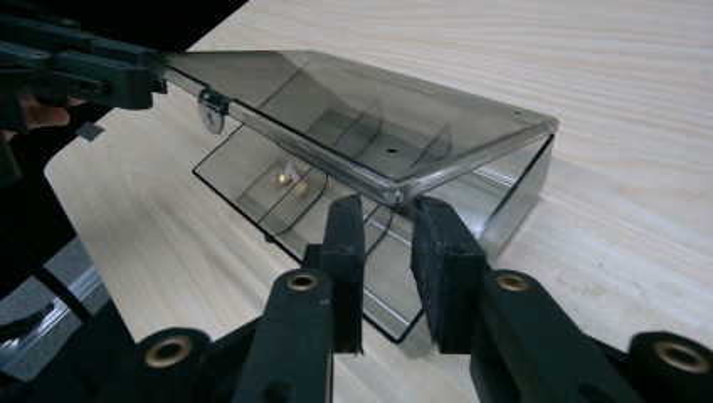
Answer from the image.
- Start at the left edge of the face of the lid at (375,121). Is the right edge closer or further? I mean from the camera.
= further
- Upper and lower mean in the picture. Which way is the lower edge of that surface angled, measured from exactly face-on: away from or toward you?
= toward
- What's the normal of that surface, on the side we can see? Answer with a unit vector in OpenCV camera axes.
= x=0.09, y=-0.85, z=-0.52
